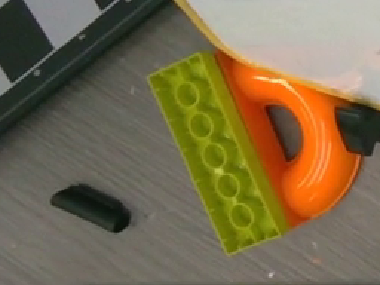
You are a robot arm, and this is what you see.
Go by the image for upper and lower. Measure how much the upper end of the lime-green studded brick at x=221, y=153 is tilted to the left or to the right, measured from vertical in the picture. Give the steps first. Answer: Ends: upper x=181, y=59; lower x=260, y=244
Result: to the left by 23 deg
